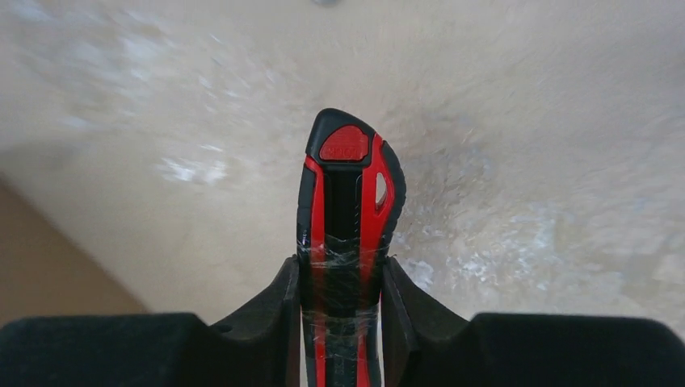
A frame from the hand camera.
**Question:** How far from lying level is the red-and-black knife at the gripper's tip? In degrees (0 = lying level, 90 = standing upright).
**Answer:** 3°.

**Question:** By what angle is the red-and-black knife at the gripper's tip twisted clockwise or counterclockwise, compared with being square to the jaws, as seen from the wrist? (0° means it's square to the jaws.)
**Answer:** 2° clockwise.

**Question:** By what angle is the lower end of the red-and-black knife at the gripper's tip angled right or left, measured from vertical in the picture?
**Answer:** 1° left.

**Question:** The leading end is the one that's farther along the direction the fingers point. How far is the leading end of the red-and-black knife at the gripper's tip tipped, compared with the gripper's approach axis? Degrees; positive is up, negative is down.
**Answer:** 56

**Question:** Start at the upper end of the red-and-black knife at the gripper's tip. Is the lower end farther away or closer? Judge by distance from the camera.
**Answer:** Farther away.

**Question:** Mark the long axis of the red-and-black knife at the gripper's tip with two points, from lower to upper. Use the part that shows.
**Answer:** (339, 386) and (347, 108)

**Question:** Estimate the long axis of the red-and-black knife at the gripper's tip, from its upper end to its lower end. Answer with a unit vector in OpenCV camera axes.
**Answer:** [-0.02, 0.98, 0.20]

